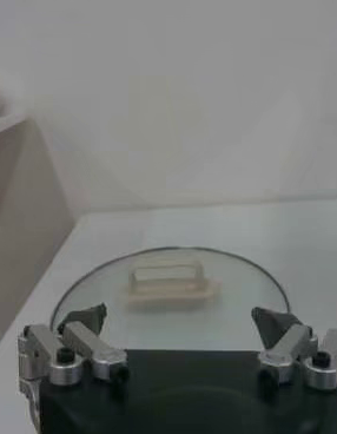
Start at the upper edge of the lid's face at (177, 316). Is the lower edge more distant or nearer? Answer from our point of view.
Nearer
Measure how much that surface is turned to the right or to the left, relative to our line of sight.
8 degrees left
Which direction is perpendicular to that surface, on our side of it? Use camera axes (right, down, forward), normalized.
x=-0.10, y=-0.88, z=-0.46
